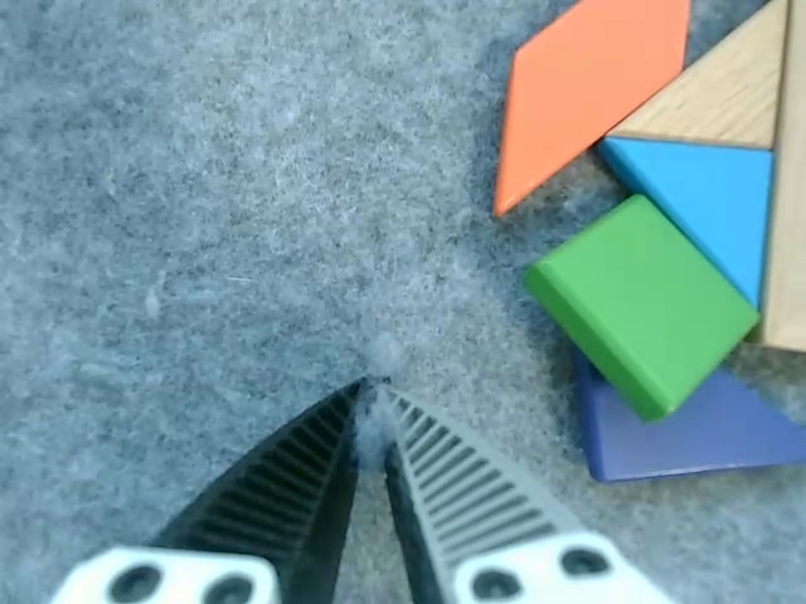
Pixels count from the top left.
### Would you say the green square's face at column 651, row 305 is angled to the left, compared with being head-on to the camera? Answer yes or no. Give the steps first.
Normal (right, down, forward): x=0.23, y=-0.34, z=-0.91
Result: No.

